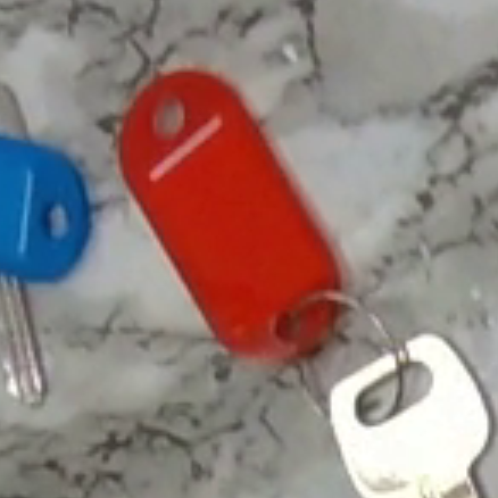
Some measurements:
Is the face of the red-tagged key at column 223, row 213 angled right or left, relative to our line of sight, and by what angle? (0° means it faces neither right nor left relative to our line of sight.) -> Left by 34 degrees
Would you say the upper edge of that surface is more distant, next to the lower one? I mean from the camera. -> Yes
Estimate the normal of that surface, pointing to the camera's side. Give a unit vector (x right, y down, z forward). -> (-0.54, -0.20, -0.82)
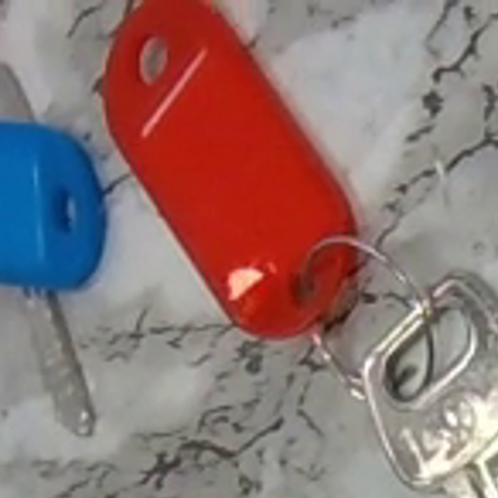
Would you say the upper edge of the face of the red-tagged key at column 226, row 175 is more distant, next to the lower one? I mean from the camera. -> Yes
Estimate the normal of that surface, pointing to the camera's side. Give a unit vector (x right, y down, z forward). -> (-0.69, -0.18, -0.70)
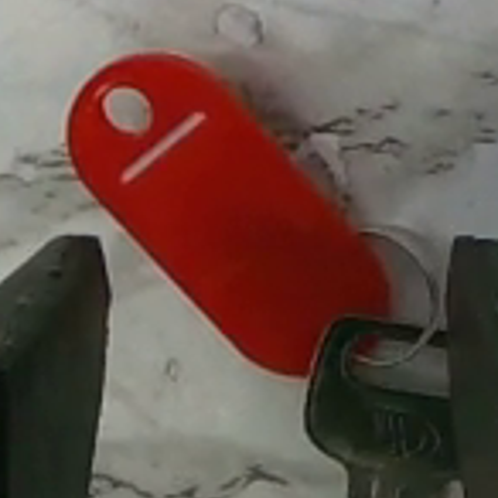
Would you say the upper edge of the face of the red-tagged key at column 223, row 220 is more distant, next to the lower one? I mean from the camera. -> No
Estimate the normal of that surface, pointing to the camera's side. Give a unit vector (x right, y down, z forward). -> (-0.16, 0.38, -0.91)
